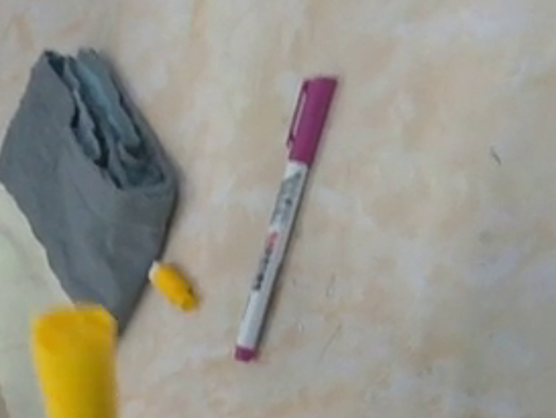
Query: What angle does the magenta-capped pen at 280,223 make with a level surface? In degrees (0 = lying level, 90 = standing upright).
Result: 0°
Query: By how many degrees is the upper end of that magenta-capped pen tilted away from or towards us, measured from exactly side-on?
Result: 2° away from us
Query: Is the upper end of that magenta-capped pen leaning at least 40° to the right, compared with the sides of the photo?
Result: No
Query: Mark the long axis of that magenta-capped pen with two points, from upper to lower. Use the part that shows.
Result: 322,75 and 242,361
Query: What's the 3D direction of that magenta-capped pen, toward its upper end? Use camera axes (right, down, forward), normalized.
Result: (0.26, -0.96, 0.06)
